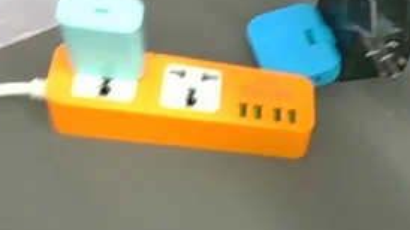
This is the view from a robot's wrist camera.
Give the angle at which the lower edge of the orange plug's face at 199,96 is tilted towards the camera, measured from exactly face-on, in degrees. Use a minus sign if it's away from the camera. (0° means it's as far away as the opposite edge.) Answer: 38
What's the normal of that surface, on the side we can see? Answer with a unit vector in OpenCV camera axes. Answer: x=0.06, y=-0.59, z=-0.80
